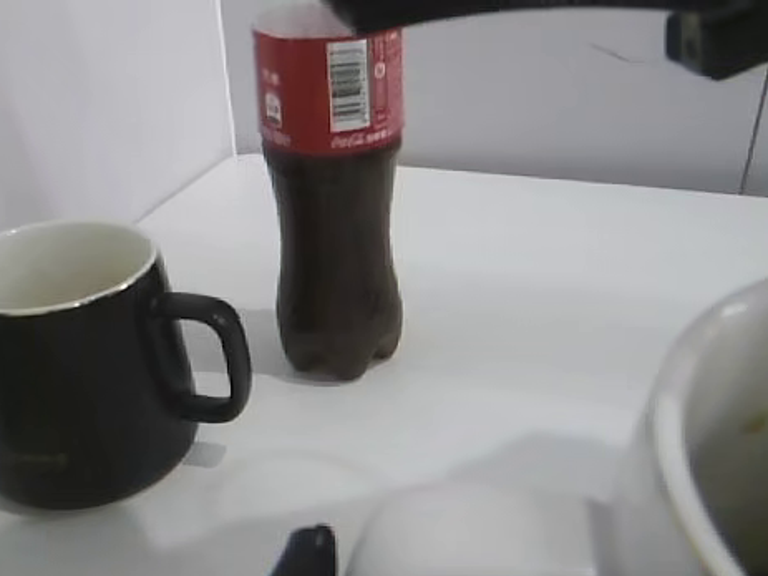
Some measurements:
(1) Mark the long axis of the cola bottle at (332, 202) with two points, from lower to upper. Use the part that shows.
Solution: (342, 380) and (322, 4)
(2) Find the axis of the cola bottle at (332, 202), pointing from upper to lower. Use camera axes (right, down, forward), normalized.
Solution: (0.01, 0.85, 0.52)
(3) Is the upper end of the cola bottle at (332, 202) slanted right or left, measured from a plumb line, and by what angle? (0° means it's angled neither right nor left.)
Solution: 1° left.
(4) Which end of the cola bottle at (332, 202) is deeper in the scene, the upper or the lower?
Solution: Lower.
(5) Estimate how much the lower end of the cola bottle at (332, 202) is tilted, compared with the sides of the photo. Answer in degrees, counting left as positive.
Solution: -3
